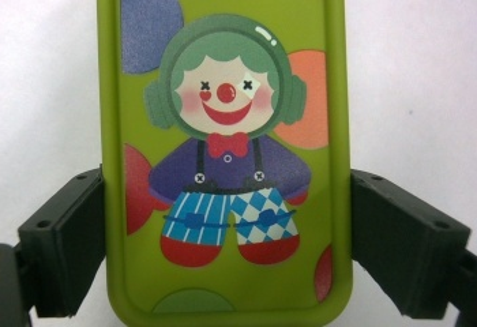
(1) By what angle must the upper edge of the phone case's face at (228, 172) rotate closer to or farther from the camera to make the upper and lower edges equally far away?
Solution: turn it 3 deg farther from the camera
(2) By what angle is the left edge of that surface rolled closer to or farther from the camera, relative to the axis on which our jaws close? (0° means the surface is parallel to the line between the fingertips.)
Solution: 1 deg closer
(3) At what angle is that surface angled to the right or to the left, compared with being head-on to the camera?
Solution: 6 deg right
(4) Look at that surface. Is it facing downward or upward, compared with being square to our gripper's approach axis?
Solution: up
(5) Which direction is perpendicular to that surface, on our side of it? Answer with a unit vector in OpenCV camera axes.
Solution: [0.14, 0.02, -0.99]
